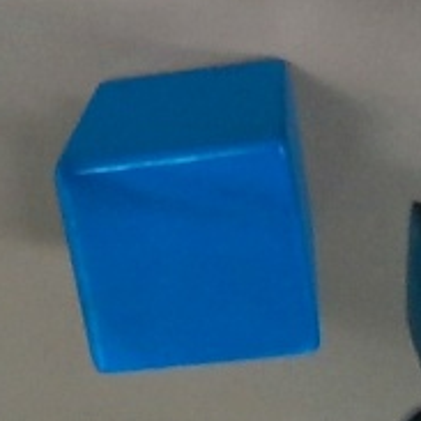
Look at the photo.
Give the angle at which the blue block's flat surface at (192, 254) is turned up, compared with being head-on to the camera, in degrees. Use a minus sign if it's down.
-30
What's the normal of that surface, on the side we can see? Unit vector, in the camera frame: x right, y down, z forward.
(-0.05, 0.47, -0.88)
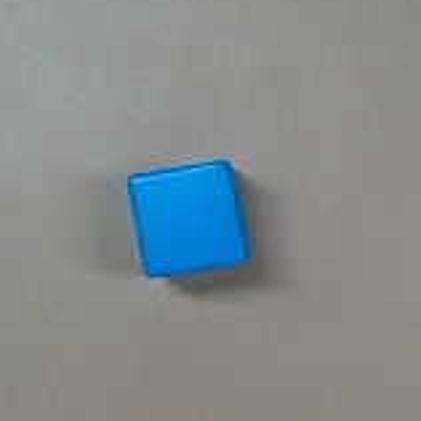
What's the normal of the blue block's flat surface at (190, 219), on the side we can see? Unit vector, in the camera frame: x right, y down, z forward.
(-0.06, -0.04, -1.00)
